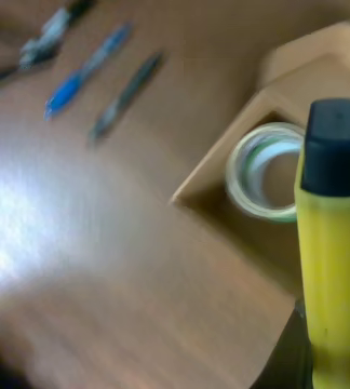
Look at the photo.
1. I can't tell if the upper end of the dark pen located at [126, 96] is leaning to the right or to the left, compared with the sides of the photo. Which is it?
to the right
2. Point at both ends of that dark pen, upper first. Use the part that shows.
[161, 52] and [89, 141]
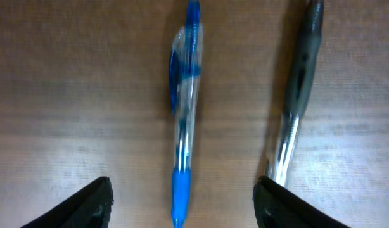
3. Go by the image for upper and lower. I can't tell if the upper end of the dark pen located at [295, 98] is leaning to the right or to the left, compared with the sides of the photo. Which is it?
to the right
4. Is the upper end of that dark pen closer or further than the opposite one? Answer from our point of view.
closer
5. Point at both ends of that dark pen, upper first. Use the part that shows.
[317, 0] and [276, 184]
